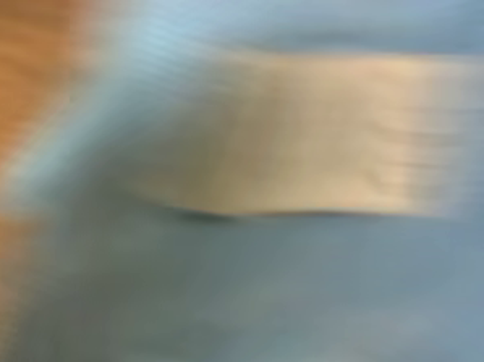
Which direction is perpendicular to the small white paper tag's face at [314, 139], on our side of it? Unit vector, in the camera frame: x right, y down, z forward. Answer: x=0.08, y=-0.12, z=-0.99
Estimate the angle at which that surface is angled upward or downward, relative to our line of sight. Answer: Up by 10°.
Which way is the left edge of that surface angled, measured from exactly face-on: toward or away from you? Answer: Toward.
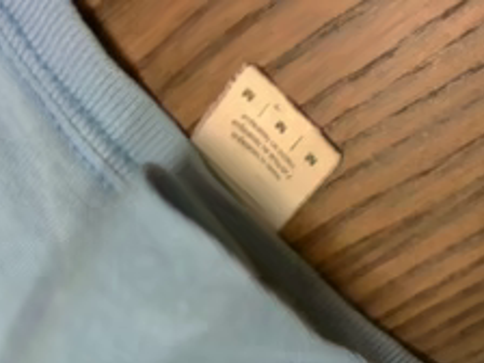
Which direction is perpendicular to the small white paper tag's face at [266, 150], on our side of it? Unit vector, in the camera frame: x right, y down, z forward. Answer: x=-0.41, y=0.31, z=-0.86
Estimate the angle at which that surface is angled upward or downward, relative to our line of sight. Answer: Down by 17°.
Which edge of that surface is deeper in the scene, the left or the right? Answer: Left.
